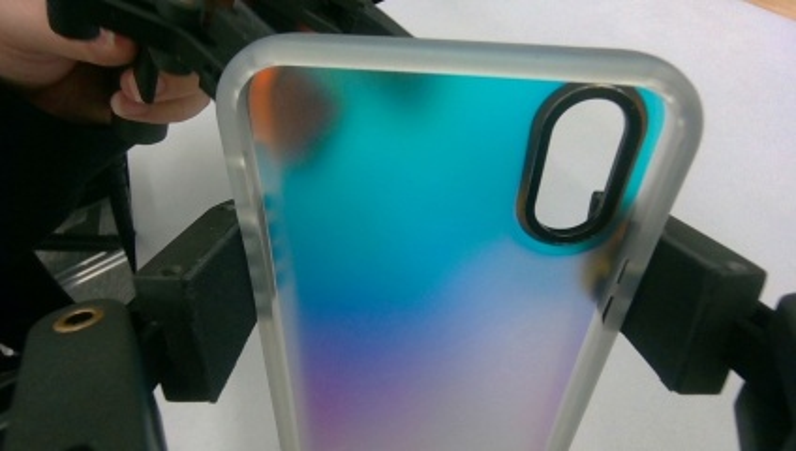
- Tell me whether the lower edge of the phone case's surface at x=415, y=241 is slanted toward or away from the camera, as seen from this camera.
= away from the camera
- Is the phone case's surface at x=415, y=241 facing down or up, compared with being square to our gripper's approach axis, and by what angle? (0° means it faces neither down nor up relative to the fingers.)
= down by 14 degrees
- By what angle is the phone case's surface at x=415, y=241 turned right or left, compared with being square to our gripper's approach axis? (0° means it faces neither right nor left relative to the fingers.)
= left by 5 degrees
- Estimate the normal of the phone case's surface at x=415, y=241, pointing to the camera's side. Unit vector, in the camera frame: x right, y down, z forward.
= [-0.07, 0.53, -0.85]
